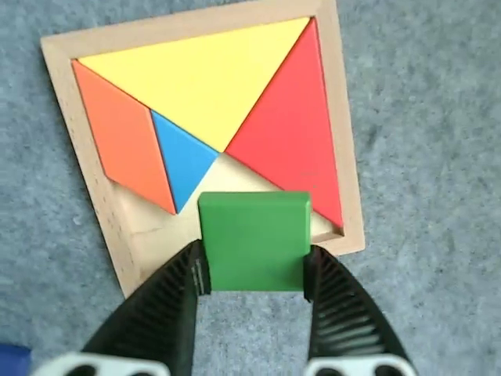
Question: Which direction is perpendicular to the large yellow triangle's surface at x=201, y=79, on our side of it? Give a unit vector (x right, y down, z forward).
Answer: x=0.10, y=0.23, z=-0.97

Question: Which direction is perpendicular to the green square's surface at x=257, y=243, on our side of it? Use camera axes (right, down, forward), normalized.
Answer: x=-0.08, y=0.42, z=-0.90

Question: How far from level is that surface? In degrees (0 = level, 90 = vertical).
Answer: 15 degrees

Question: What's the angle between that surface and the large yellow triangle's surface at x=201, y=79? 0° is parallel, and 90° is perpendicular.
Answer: 15 degrees

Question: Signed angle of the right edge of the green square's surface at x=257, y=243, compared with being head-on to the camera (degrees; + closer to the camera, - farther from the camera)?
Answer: 4

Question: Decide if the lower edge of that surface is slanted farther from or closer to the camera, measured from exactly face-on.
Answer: farther

